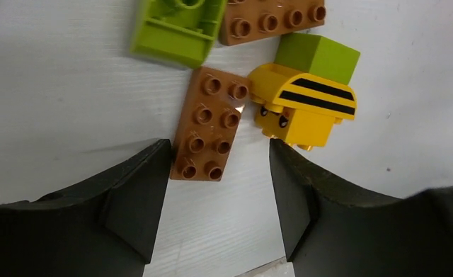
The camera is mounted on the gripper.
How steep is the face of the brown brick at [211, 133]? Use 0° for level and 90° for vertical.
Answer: 3 deg
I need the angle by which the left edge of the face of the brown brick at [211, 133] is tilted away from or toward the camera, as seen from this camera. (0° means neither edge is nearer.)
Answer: 21 deg toward
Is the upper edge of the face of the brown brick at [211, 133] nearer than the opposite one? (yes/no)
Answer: yes
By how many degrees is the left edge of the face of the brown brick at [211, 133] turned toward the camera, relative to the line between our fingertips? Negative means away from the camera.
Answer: 23
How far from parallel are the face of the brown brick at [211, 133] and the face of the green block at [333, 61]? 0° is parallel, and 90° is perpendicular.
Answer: 3 deg
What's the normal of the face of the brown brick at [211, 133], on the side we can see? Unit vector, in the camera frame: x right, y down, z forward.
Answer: x=0.38, y=0.38, z=-0.84
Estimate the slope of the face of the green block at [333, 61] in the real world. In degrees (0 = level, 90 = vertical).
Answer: 1 deg
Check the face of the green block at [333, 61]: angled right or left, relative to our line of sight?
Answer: right
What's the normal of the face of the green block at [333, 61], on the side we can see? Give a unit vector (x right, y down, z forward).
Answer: x=0.43, y=0.38, z=-0.82
